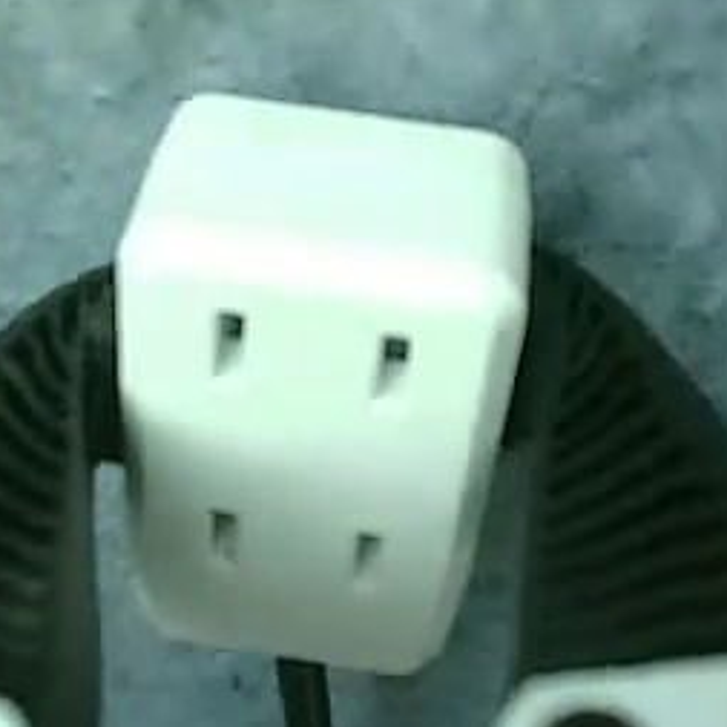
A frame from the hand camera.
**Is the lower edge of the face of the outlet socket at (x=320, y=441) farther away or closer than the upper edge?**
farther away

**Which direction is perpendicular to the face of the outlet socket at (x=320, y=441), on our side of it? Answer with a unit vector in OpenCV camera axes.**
x=-0.11, y=0.66, z=-0.75

